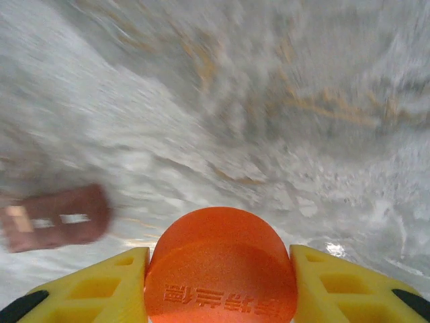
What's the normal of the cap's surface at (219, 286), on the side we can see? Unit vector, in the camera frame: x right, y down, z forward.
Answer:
[-0.03, 0.32, -0.95]
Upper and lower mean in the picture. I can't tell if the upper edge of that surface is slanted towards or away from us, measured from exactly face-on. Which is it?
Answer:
towards
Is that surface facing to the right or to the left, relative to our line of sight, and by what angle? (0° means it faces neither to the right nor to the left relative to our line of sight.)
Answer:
1 degree left
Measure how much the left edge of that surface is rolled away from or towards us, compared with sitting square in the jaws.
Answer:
2 degrees away
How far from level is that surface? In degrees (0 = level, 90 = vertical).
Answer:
10 degrees
